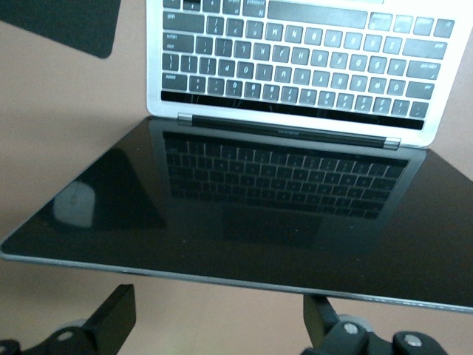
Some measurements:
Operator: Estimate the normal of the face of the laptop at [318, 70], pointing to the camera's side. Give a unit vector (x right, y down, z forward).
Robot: (-0.06, 0.33, -0.94)
